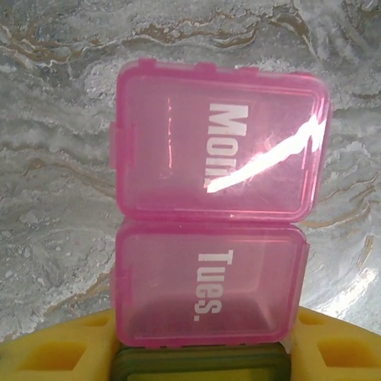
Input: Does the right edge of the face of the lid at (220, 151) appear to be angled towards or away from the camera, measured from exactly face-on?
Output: Away
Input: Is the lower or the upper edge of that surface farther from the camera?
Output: Lower
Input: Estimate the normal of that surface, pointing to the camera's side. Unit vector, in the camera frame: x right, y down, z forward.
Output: (0.11, 0.25, -0.96)
